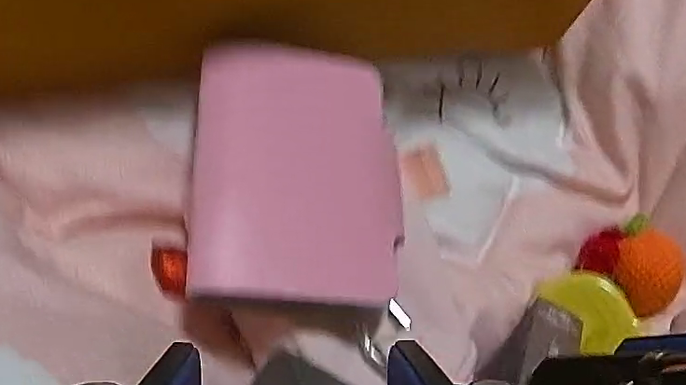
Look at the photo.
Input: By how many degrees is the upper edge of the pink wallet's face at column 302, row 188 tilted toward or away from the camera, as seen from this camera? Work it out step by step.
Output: Normal (right, down, forward): x=0.29, y=-0.47, z=-0.83
Result: 29° away
